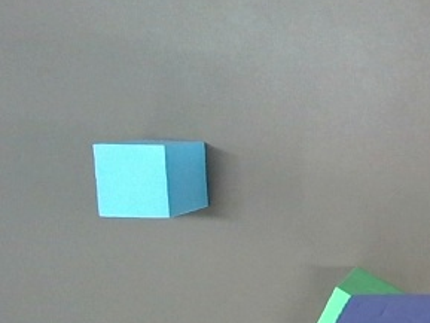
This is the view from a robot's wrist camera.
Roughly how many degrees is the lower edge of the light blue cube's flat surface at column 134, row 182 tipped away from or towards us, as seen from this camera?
Away from us by 8 deg
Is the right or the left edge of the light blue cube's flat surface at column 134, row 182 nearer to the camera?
The right edge
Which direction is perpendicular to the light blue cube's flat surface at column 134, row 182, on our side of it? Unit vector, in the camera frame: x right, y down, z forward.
(-0.45, 0.09, -0.89)
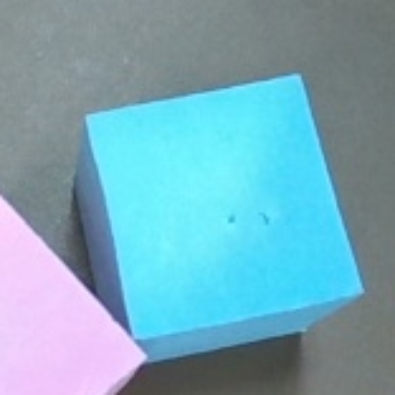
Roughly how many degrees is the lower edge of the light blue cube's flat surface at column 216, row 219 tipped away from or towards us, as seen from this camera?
Towards us by 15 deg
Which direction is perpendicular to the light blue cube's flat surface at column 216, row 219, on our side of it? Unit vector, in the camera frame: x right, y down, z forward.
(0.14, -0.28, -0.95)
